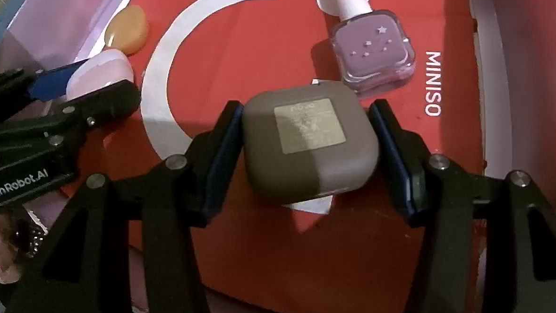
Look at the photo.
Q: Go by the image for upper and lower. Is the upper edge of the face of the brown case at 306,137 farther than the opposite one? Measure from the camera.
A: Yep.
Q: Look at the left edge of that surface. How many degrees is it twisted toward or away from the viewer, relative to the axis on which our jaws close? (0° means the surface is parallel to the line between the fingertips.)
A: 2 degrees away.
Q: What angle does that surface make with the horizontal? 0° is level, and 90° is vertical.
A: 21 degrees.
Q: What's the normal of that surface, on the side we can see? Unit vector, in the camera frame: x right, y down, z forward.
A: [-0.10, -0.52, -0.85]
